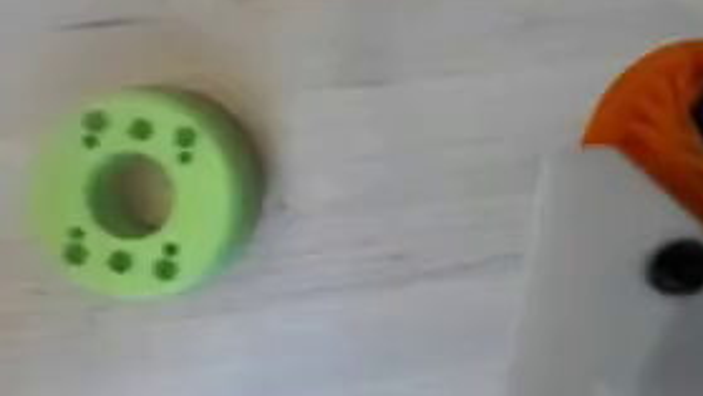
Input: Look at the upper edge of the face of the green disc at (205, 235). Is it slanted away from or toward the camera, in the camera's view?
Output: toward the camera
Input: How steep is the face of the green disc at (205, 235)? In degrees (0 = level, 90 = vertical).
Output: 0°
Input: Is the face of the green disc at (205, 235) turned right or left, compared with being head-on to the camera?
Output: left
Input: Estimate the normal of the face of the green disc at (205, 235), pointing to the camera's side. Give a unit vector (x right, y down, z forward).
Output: x=-0.42, y=0.18, z=-0.89
